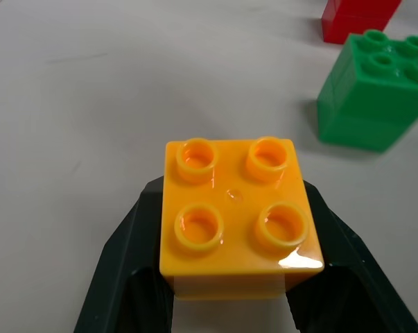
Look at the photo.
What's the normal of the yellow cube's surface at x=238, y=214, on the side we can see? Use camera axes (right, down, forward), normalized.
(0.07, -0.49, -0.87)
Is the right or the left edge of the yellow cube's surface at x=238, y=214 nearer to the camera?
The left edge
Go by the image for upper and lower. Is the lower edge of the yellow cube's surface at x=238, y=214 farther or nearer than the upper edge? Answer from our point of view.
Nearer
